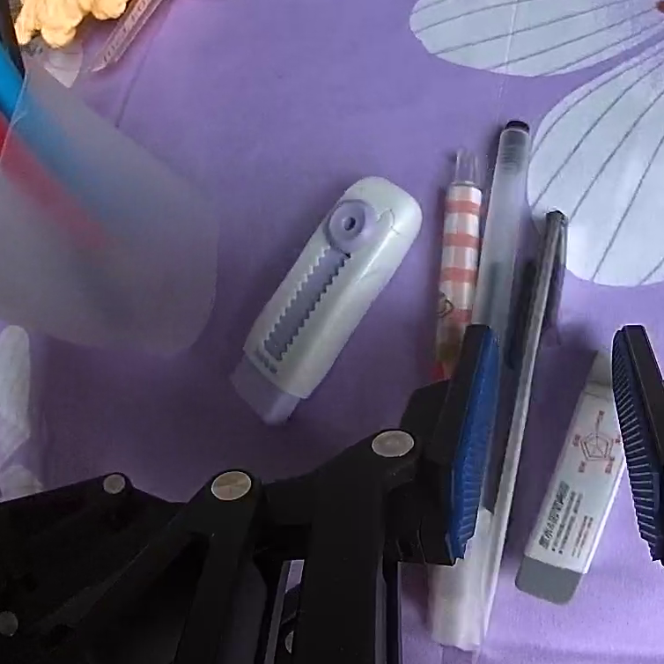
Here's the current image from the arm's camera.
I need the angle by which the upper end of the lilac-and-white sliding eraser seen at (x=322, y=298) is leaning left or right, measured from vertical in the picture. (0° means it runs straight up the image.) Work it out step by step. Ends: upper (x=398, y=185); lower (x=253, y=414)
Result: 32 deg right
